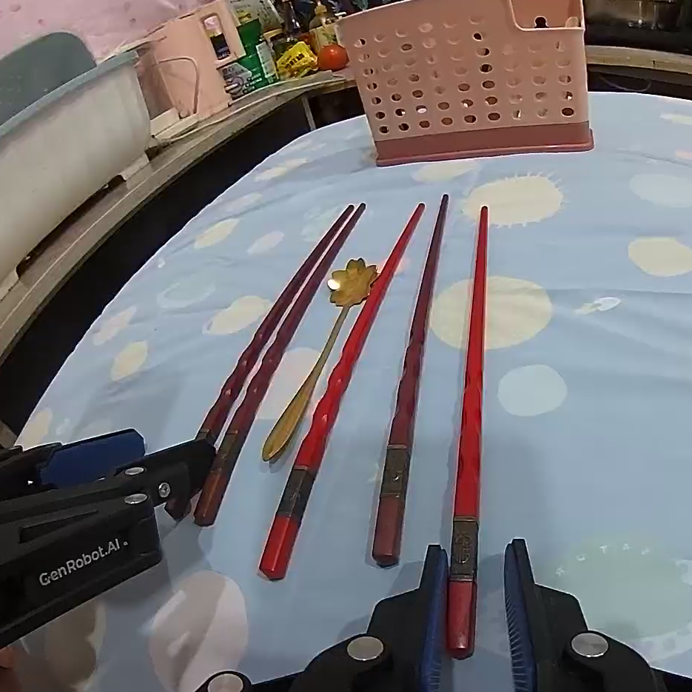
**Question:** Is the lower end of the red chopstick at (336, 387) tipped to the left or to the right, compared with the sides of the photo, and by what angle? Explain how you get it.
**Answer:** Ends: lower (268, 578); upper (422, 203)
Result: 22 deg to the left.

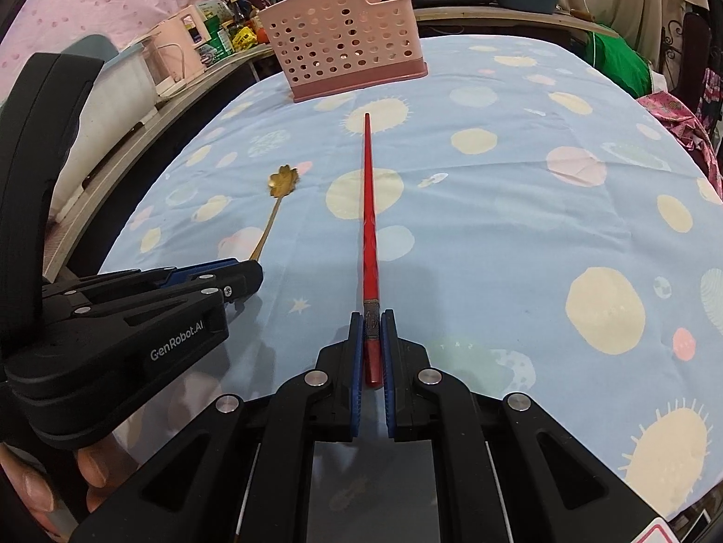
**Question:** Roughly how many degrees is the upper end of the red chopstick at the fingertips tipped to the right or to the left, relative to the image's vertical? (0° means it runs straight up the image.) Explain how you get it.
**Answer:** Ends: upper (366, 113); lower (374, 388)
Result: 2 deg to the left.

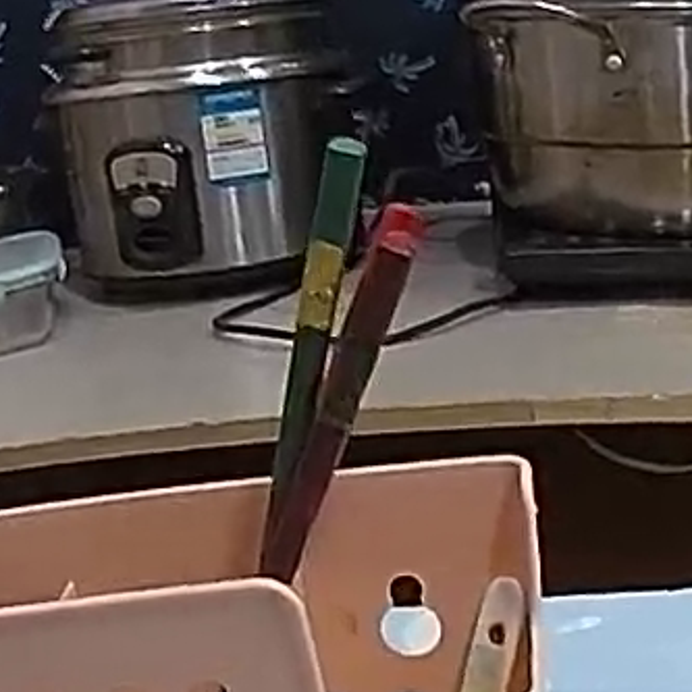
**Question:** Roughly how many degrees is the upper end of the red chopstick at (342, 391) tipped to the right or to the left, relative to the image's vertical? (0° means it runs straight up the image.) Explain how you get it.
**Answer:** Ends: upper (412, 206); lower (273, 579)
Result: 20 deg to the right.

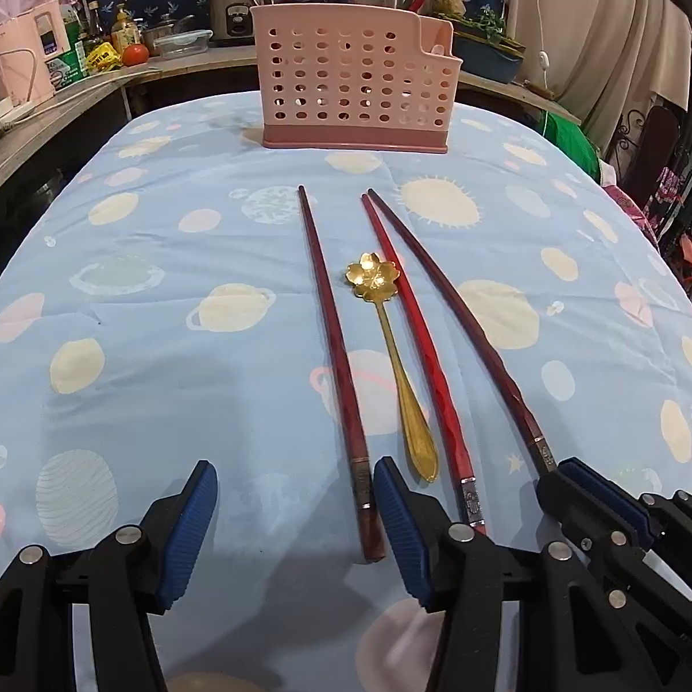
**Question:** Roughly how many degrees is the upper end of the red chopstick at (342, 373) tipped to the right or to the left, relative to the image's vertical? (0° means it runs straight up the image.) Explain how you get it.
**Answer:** Ends: upper (299, 185); lower (374, 561)
Result: 11 deg to the left.

